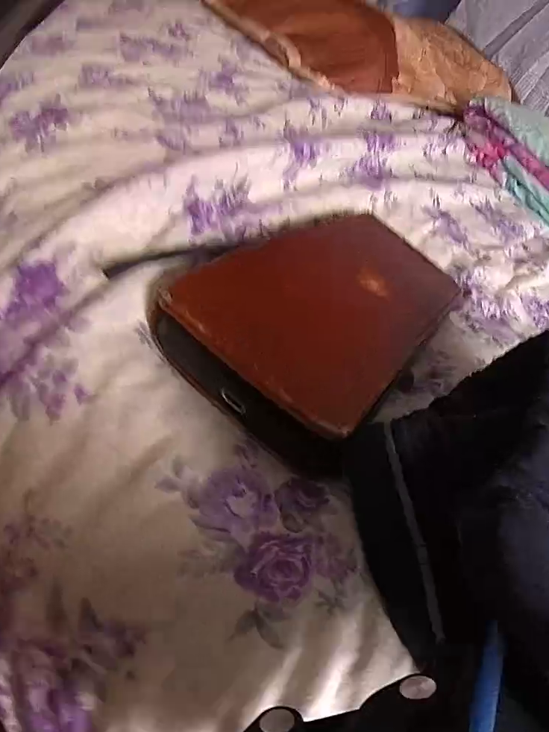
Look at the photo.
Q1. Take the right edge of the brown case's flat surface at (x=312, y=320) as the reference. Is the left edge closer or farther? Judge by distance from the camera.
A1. closer

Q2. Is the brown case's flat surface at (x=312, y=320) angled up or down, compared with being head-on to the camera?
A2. up

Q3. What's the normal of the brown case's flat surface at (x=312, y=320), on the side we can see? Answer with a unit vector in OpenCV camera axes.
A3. x=0.36, y=-0.66, z=-0.66

